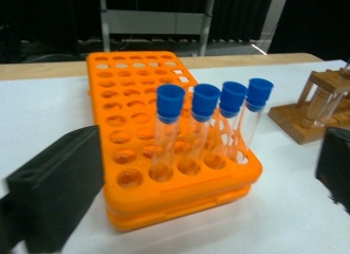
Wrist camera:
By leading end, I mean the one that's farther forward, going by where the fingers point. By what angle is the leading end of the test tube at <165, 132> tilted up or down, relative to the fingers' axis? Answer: 68 deg down.
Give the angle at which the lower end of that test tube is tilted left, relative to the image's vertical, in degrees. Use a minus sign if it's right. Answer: 6
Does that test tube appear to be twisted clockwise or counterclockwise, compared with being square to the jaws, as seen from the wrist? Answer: Clockwise.
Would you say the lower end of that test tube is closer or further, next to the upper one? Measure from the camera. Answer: Further.
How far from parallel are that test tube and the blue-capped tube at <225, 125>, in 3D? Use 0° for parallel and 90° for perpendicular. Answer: 5 deg.
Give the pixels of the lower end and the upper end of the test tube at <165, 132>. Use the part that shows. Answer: <160, 181> and <171, 84>
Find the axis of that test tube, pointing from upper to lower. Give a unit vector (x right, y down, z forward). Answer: (-0.10, 0.75, 0.65)
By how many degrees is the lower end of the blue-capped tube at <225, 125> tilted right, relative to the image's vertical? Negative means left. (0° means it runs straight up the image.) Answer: -15
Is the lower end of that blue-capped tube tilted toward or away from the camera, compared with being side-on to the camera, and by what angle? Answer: 44 deg away from the camera.
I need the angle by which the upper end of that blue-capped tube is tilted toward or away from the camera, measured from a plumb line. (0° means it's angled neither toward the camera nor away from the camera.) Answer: 6 deg toward the camera.
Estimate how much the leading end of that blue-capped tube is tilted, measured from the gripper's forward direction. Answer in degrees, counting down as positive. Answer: 65
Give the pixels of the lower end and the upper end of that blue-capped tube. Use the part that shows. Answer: <213, 168> and <236, 82>
